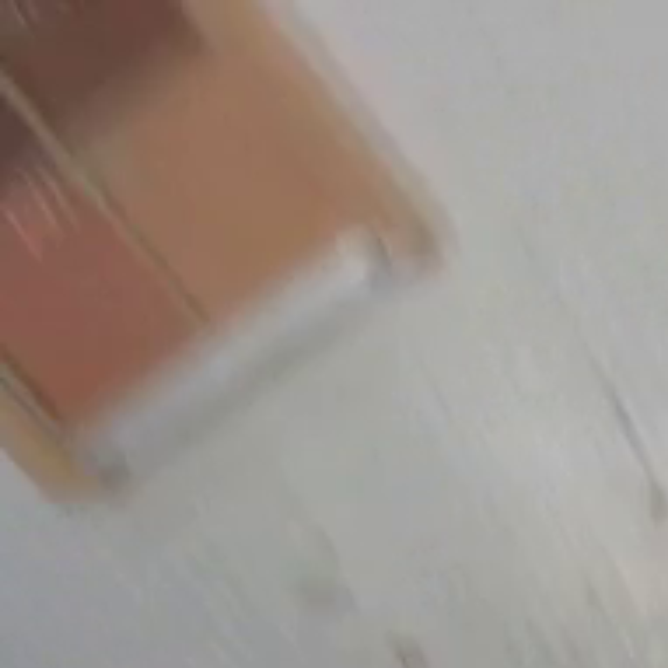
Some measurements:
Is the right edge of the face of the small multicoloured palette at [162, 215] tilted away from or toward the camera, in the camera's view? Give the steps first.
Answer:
Normal (right, down, forward): [-0.38, 0.03, -0.93]
Result: toward the camera
